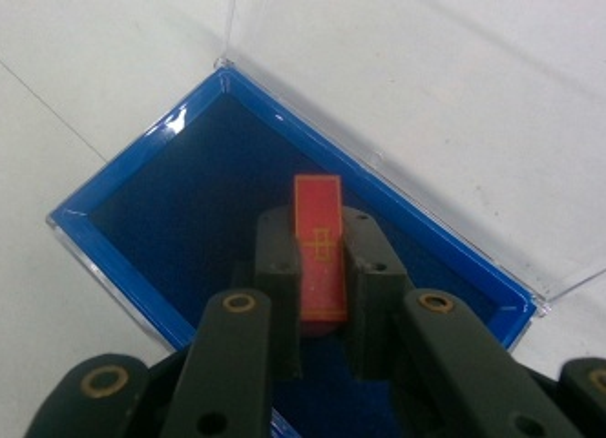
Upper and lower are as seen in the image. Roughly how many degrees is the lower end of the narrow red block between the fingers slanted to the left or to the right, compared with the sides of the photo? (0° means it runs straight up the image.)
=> 4° right
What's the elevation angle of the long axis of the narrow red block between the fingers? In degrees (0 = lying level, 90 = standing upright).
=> 1°
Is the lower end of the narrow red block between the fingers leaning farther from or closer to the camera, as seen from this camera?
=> Closer
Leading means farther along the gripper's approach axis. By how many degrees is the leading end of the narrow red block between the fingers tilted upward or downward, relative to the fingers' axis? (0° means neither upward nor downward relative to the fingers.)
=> 53° up
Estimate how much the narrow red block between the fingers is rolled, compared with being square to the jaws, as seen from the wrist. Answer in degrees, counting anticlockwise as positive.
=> 3
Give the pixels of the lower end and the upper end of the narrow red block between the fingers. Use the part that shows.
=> (326, 334) and (314, 174)
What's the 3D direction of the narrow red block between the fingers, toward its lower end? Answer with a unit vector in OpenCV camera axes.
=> (0.06, 0.94, -0.32)
